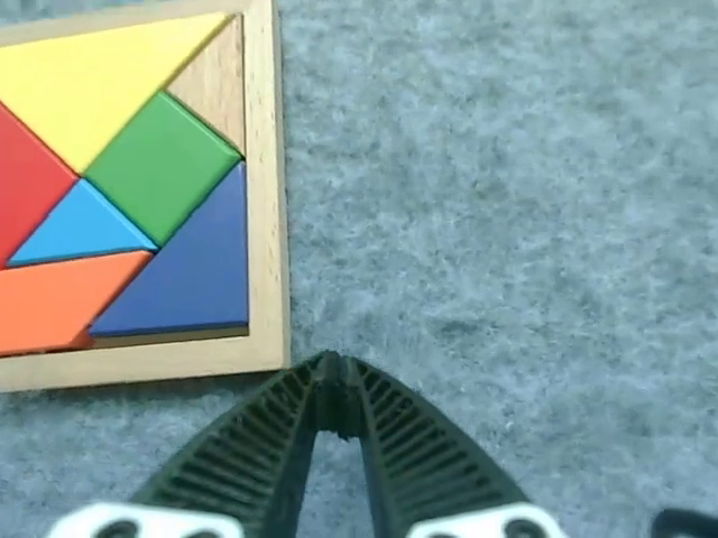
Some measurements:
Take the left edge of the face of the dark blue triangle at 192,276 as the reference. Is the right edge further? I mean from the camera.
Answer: no
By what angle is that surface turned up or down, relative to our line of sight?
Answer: up by 13°
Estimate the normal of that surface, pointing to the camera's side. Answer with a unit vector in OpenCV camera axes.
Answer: [-0.13, -0.21, -0.97]
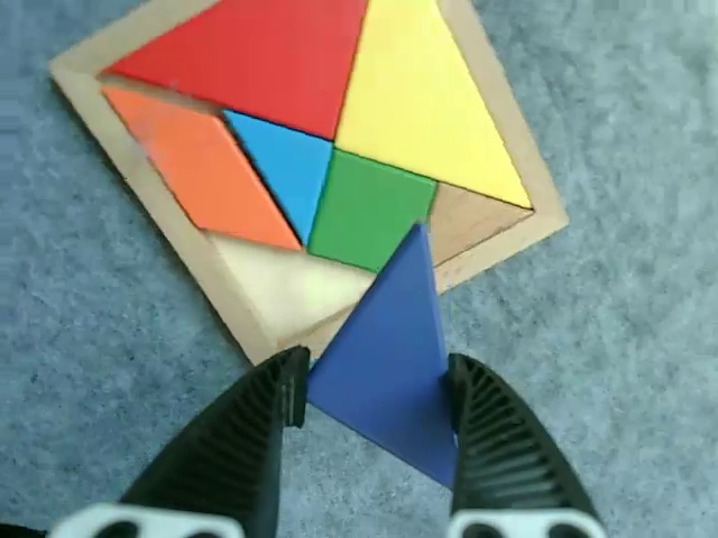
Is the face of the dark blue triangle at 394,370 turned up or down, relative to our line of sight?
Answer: down
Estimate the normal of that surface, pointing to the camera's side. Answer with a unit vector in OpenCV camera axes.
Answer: [-0.02, 0.15, -0.99]
